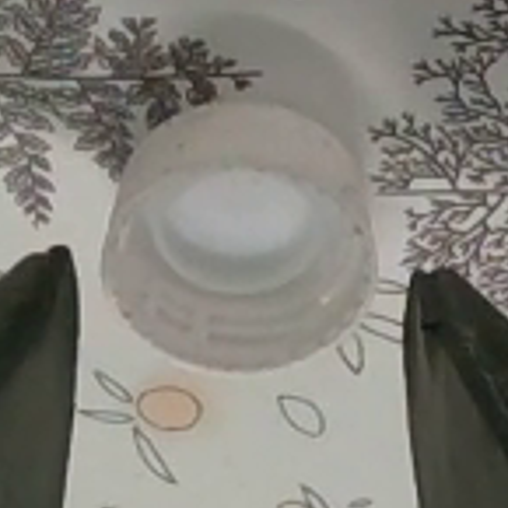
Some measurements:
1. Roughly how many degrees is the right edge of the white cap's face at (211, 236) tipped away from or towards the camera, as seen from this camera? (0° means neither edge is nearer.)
towards by 2 degrees
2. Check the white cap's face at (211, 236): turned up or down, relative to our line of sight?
down
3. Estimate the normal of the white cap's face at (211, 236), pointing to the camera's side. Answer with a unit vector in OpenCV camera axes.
x=0.00, y=0.65, z=-0.76
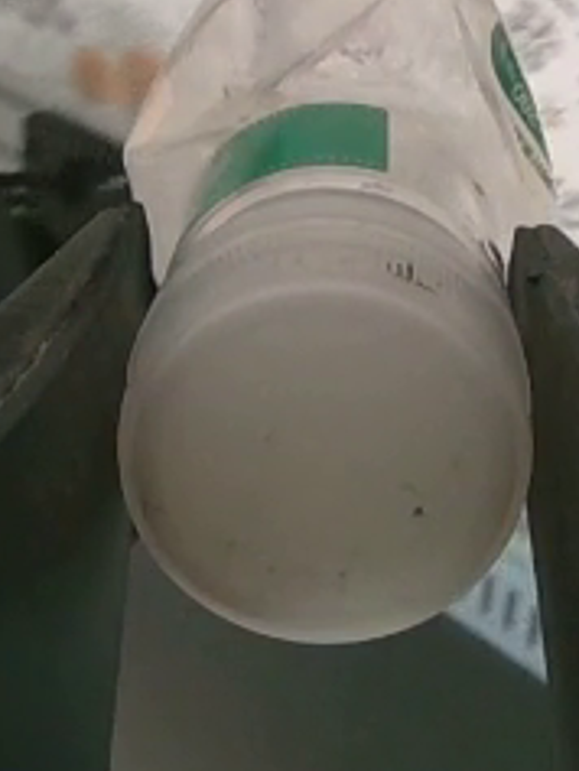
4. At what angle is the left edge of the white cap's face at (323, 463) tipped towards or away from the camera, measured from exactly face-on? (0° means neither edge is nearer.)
away by 2 degrees
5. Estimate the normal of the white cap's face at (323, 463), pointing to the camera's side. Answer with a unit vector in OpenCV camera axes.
x=-0.06, y=0.42, z=-0.90
